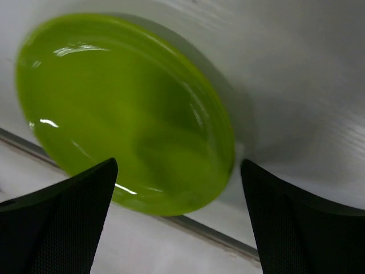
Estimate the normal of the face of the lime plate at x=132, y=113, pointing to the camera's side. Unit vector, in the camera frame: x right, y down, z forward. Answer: (-0.31, 0.57, -0.76)
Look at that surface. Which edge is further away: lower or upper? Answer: lower
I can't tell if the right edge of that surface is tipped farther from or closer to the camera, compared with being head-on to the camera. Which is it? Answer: closer
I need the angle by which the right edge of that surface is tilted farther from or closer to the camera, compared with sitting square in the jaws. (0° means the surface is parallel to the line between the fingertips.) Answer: 16 degrees closer
